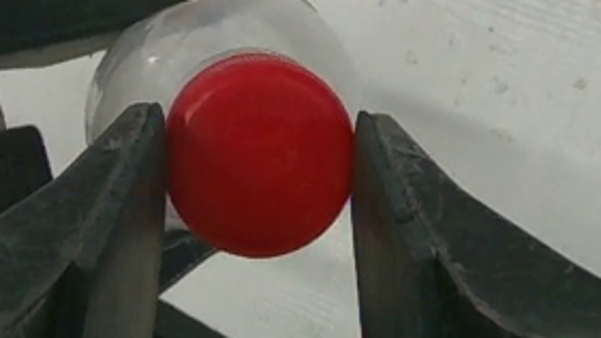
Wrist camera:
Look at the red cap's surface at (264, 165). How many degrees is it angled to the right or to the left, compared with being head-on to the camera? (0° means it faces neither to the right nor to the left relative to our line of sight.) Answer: right by 6 deg
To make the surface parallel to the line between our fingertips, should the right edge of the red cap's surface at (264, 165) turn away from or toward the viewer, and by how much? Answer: turn it toward the viewer by 6 deg
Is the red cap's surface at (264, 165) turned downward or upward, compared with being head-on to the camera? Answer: down
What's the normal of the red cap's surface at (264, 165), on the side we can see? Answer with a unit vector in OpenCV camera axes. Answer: [0.14, 0.26, -0.95]
